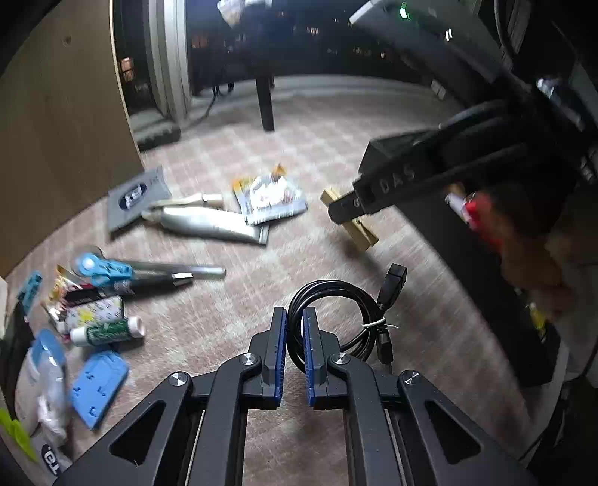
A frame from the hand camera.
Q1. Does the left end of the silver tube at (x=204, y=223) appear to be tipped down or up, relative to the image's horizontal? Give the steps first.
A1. Ends: left (x=142, y=213); right (x=268, y=234)
Result: up

